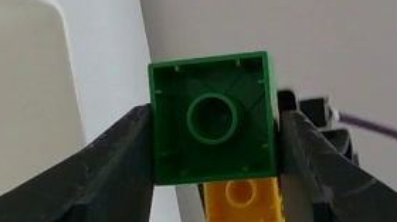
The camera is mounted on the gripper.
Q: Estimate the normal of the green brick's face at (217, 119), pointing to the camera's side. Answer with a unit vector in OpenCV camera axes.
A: (-0.18, -0.15, -0.97)
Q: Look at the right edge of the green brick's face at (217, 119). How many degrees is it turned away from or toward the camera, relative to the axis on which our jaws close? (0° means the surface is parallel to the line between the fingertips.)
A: 5 deg toward the camera
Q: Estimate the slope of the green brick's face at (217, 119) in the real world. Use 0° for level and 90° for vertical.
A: 85 deg
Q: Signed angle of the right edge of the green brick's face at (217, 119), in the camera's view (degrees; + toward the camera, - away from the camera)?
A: 9
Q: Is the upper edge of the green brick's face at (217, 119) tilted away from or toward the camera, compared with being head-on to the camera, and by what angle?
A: 8 deg away from the camera
